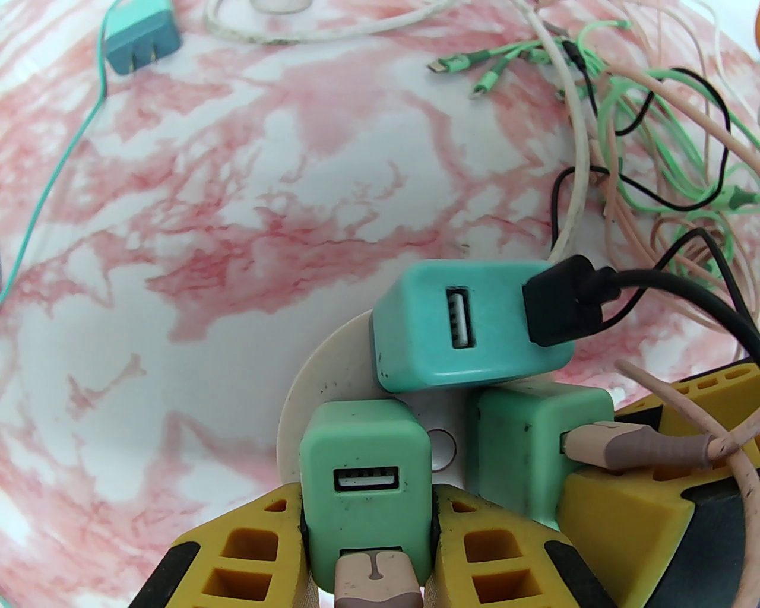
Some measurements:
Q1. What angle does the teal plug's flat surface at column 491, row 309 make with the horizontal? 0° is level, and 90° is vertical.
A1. 5°.

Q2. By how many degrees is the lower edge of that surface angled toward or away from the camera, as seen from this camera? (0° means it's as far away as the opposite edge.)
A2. Toward the camera by 12°.

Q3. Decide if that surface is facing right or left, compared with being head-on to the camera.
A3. Right.

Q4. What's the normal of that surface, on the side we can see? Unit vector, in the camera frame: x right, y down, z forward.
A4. (0.14, -0.20, -0.97)

